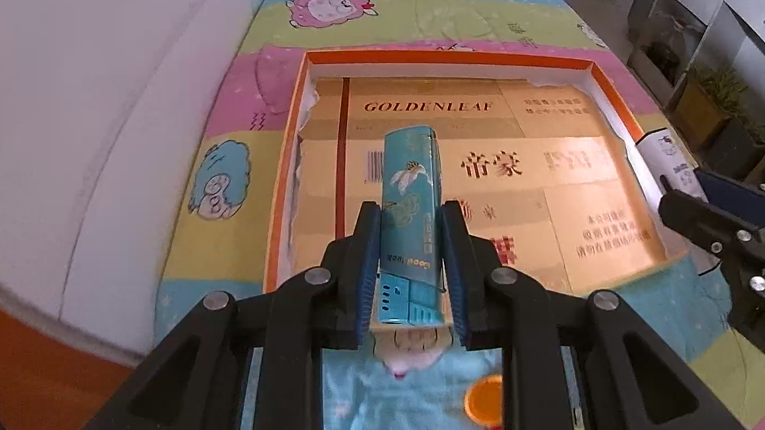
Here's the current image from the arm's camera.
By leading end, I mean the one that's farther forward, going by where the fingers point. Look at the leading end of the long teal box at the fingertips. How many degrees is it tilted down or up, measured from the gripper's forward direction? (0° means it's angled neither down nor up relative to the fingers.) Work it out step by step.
Ends: upper <411, 125>; lower <412, 324>
Axis, lower to upper (right, down, forward): [0.05, -0.86, 0.50]
Fingers: [0.07, -0.51, 0.86]
Result: 29° up.
